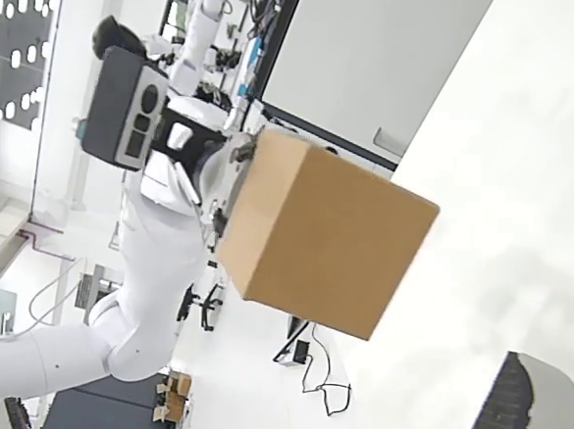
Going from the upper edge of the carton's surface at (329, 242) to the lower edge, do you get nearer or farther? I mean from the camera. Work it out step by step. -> Normal (right, down, forward): (0.20, 0.20, -0.96)
Result: farther
